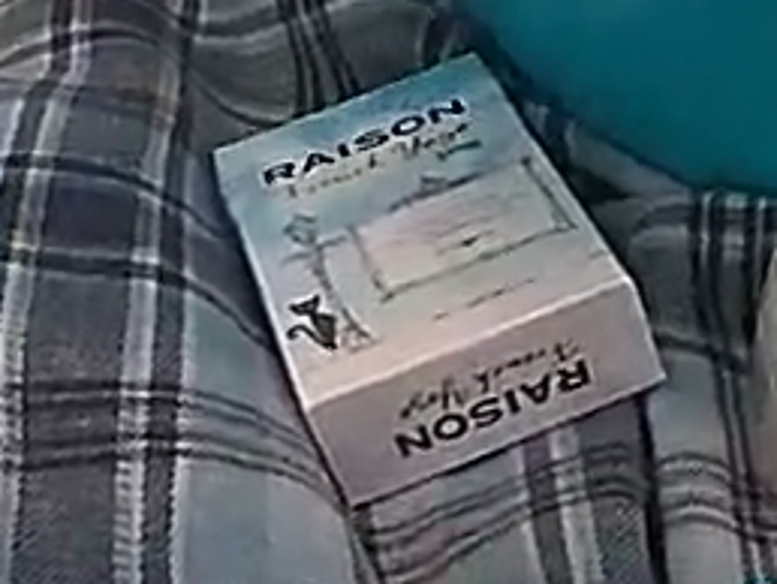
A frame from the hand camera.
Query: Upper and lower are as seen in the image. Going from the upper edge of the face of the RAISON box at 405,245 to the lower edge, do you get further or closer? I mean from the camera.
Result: closer
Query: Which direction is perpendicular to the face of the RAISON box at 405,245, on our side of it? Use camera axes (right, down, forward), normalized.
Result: x=-0.30, y=-0.76, z=-0.58
